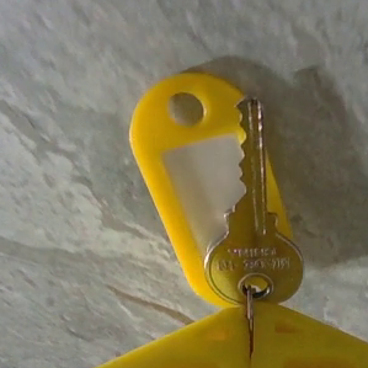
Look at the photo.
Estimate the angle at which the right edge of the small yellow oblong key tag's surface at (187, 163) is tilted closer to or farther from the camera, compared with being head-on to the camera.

13° closer to the camera

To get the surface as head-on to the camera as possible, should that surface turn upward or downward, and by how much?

turn it 26° upward

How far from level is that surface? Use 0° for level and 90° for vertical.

7°

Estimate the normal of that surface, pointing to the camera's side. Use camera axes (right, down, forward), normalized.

[-0.20, 0.47, -0.86]

